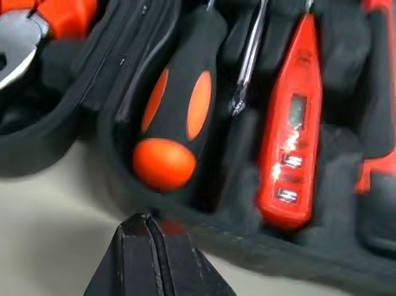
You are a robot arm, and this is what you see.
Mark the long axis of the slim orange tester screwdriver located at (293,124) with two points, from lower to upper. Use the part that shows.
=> (280,229) and (308,2)
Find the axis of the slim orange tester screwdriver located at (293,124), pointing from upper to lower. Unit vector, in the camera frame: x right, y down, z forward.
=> x=-0.19, y=0.76, z=-0.62
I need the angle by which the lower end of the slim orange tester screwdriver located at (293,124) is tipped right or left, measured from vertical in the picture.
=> Left by 7 degrees.
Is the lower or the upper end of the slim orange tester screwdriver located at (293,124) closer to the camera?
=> Lower.
